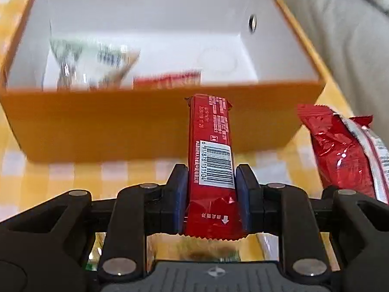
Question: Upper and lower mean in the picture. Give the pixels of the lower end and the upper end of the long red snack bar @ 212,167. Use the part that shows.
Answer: 214,240 and 210,94

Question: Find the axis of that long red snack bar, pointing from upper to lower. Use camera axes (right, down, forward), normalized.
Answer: (-0.02, 0.68, -0.73)

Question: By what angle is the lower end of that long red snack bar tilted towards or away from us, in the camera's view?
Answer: 46 degrees towards us.

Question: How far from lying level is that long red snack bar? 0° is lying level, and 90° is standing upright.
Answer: 15 degrees.

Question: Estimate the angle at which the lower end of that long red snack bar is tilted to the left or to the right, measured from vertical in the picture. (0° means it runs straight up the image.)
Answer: 2 degrees to the right.

